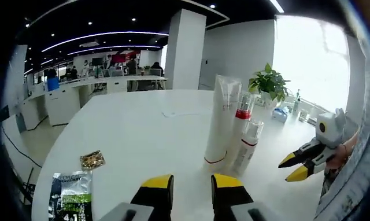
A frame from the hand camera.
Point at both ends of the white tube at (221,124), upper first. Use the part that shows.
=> (228,76) and (211,170)
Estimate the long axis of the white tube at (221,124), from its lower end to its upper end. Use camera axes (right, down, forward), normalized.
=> (0.07, -0.96, -0.25)
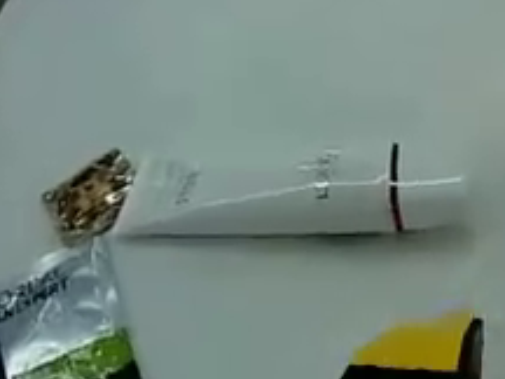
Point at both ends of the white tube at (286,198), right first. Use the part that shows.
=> (464,186) and (111,200)
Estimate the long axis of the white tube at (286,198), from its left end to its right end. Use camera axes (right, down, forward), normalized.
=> (0.89, -0.05, -0.46)
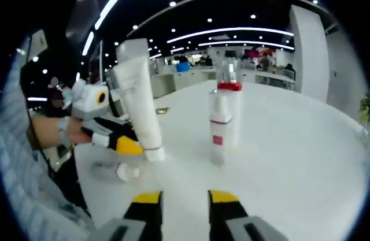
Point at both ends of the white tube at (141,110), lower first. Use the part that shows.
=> (158,161) and (129,59)
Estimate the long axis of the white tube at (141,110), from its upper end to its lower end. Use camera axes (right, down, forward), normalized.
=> (0.12, 0.89, 0.43)
